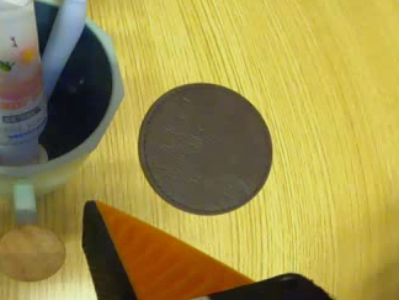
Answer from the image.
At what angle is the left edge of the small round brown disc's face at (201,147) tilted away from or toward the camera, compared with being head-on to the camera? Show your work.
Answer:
Normal (right, down, forward): (0.40, -0.21, -0.89)
Result: toward by 24 degrees
